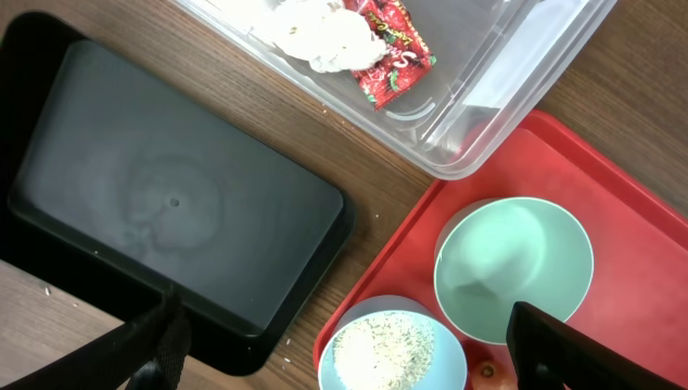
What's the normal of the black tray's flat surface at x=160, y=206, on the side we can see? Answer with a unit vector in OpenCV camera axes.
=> x=-0.01, y=0.21, z=-0.98
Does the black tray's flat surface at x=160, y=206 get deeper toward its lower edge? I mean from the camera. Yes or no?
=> yes
